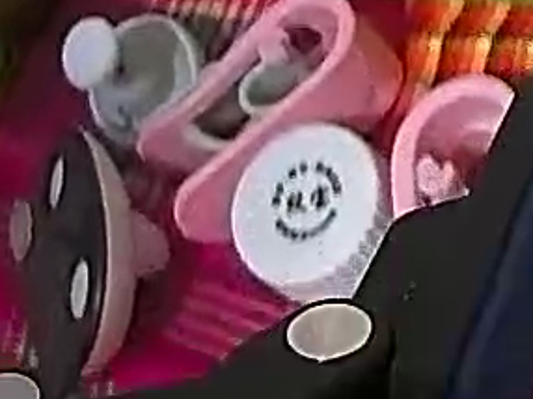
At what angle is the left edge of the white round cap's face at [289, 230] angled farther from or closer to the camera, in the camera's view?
Farther by 36°
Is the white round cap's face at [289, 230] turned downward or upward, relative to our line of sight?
Up
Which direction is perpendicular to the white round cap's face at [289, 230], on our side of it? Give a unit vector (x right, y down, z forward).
x=-0.56, y=-0.38, z=-0.73
